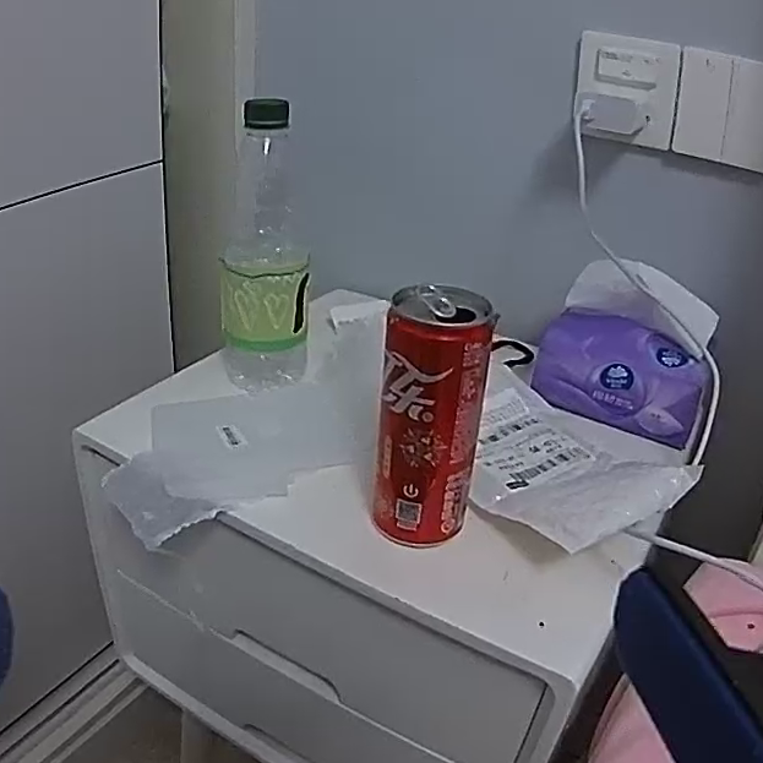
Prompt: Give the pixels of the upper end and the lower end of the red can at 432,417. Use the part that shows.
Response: 444,285 and 417,548

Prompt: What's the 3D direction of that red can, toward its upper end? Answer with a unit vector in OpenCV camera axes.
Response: [0.05, -0.89, -0.45]

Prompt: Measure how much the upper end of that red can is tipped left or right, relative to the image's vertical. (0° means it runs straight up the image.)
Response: Right by 6°

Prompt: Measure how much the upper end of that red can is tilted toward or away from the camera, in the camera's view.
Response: Toward by 30°

